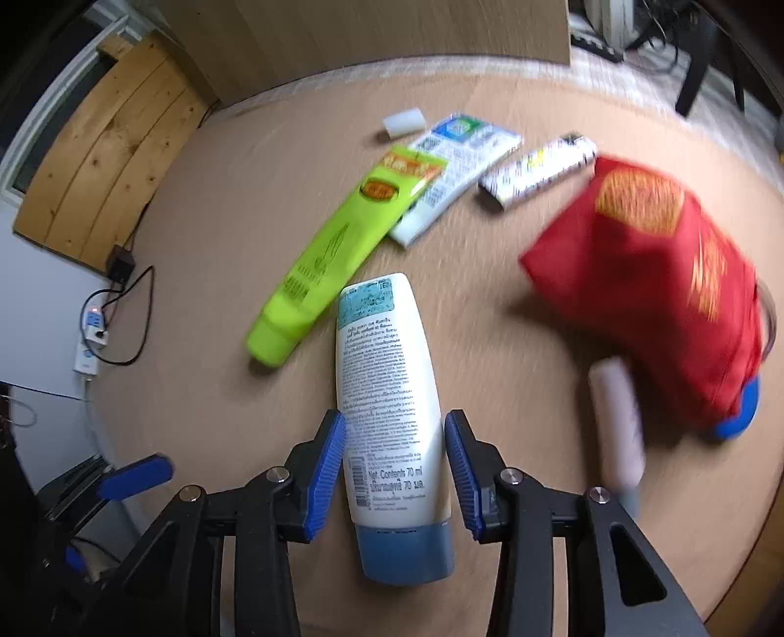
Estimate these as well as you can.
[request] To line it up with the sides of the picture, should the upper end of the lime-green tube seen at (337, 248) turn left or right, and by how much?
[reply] Turn it left by 38°
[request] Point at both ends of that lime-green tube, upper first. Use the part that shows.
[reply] (429, 144) and (257, 362)
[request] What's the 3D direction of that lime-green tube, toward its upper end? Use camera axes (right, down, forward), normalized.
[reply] [0.59, -0.80, 0.06]
